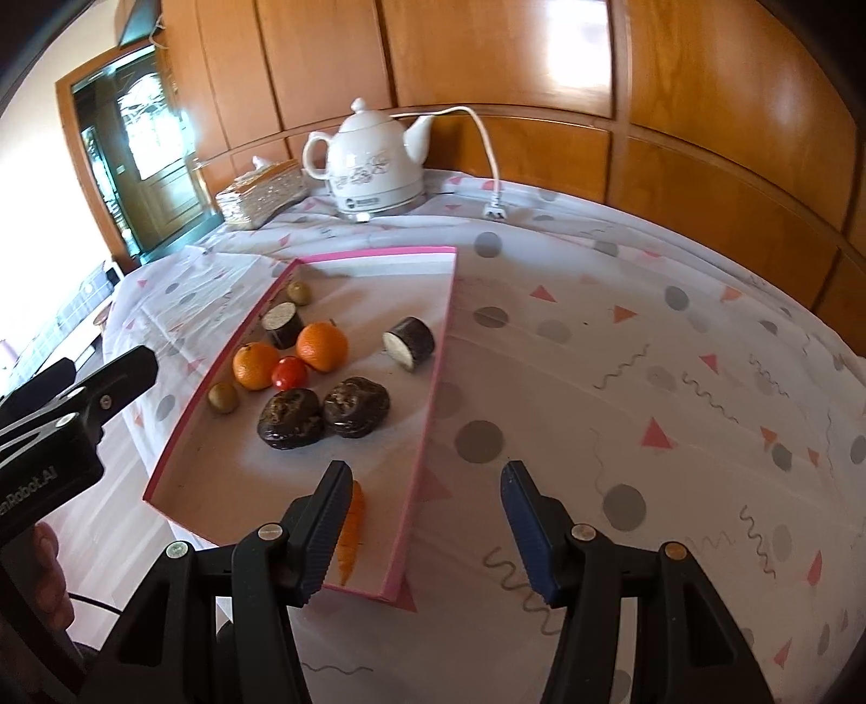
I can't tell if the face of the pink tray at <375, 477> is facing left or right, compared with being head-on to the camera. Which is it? Left
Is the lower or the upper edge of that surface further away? The upper edge
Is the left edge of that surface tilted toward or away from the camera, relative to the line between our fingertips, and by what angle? Away from the camera by 7 degrees
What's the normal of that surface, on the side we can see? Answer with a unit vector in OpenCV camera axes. x=-0.10, y=-0.70, z=-0.70
